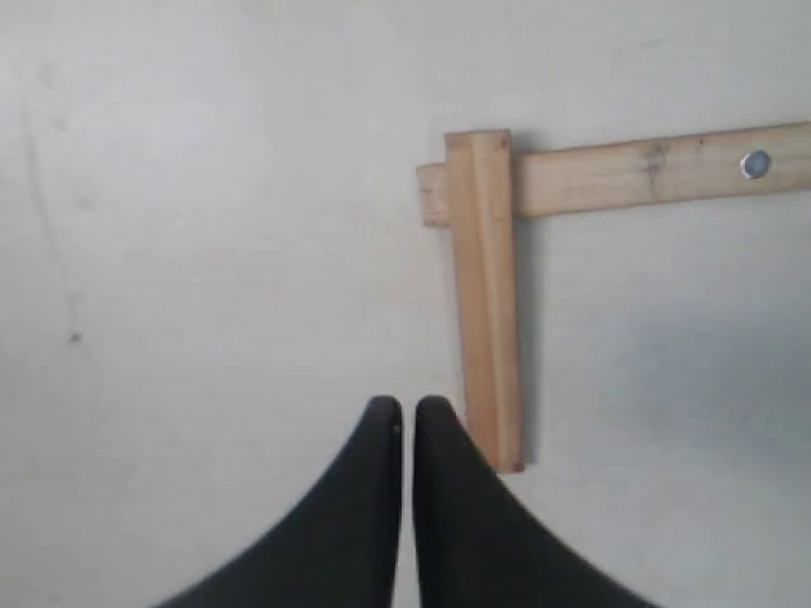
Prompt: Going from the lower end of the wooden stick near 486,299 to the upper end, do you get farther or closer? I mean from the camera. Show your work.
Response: Ends: upper 475,132; lower 499,471
Axis, lower to upper (right, down, forward): [-0.10, -0.94, -0.34]
Result: closer

